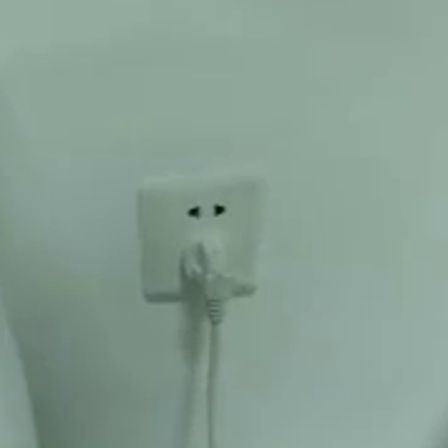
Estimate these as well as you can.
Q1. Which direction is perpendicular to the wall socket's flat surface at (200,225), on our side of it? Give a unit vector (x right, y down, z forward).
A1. x=0.38, y=0.27, z=-0.88

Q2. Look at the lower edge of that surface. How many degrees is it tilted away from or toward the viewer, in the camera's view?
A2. 17 degrees away from the viewer.

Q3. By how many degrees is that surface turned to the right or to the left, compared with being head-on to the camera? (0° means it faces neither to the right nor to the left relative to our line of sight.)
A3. 21 degrees to the right.

